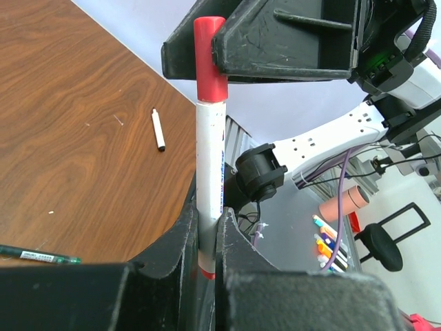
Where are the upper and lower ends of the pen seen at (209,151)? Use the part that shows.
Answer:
(209,16) and (209,279)
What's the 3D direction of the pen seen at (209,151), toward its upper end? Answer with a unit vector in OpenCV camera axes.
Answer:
(0.01, -0.92, -0.40)
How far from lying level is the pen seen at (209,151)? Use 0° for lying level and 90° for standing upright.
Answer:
46 deg
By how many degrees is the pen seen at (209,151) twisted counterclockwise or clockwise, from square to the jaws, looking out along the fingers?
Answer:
1 deg clockwise
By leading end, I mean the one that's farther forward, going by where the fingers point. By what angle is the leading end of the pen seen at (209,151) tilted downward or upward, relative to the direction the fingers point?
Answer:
66 deg upward
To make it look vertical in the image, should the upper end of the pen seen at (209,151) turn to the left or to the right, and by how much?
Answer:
0 deg
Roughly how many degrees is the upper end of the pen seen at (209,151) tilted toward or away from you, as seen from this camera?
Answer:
26 deg toward me
